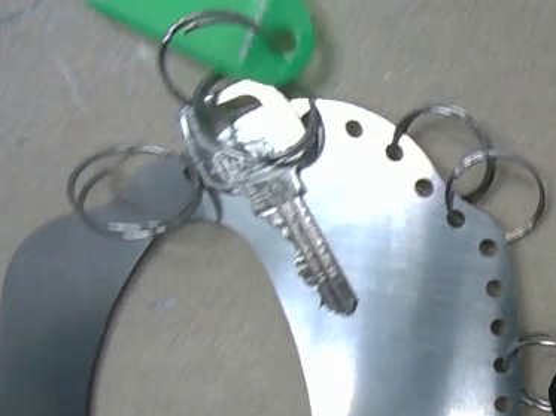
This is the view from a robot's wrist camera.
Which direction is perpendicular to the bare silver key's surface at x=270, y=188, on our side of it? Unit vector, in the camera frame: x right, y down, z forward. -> (-0.35, 0.05, -0.93)
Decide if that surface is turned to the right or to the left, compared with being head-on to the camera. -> left
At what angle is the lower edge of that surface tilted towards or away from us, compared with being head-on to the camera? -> away by 2 degrees
